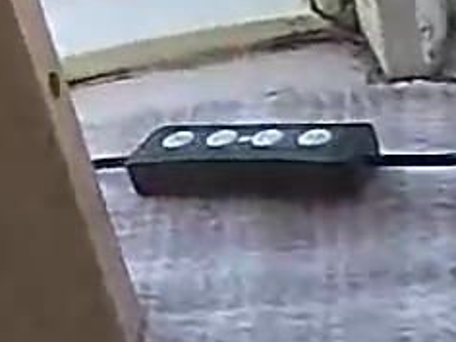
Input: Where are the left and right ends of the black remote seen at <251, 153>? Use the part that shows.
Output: <124, 161> and <379, 150>
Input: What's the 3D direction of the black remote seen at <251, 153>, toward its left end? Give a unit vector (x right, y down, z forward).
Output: [-0.95, 0.03, 0.32]
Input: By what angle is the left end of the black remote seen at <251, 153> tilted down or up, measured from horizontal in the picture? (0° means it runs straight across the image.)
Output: Down by 2 degrees
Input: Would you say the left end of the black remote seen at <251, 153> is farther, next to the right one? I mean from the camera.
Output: Yep
